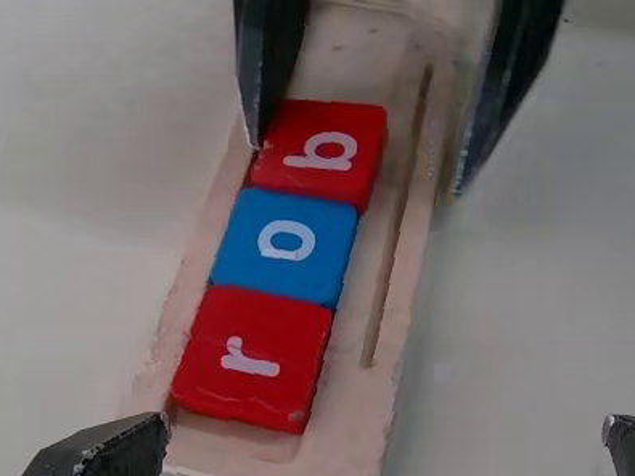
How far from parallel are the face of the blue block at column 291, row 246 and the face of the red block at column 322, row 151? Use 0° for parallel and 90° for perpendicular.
2 degrees.
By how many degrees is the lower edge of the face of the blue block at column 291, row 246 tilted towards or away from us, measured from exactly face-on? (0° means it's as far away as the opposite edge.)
37 degrees towards.
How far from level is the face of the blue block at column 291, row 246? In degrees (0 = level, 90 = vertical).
1 degree.
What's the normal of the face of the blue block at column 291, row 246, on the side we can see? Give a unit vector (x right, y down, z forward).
[-0.03, -0.61, -0.79]
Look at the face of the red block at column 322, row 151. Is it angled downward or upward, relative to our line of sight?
Up.
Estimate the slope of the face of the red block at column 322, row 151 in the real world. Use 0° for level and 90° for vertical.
1 degree.
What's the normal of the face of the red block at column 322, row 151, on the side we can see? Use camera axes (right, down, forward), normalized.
[-0.05, -0.61, -0.79]
